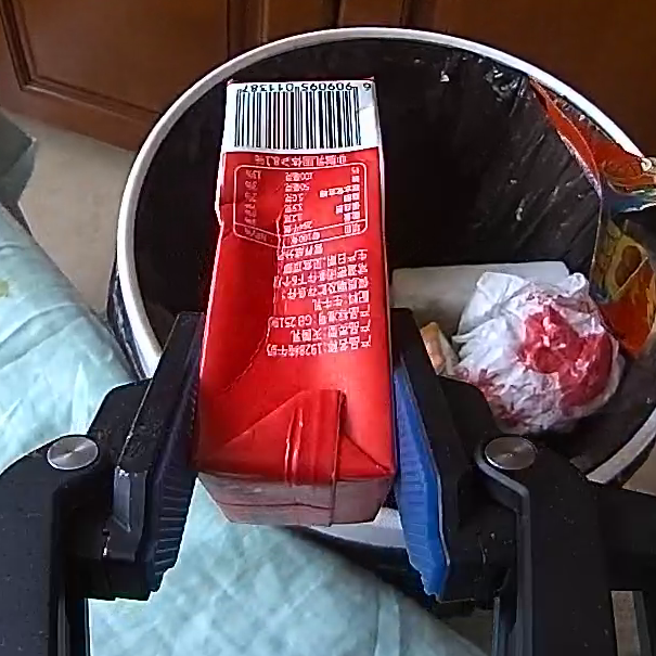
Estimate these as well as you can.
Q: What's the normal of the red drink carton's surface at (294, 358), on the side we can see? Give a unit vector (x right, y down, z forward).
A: (-0.03, -0.48, -0.87)
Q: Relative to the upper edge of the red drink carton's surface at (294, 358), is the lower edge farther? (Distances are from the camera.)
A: no
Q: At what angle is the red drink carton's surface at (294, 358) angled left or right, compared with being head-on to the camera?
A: 5 deg left
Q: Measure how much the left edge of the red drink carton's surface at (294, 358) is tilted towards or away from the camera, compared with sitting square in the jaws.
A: 5 deg away
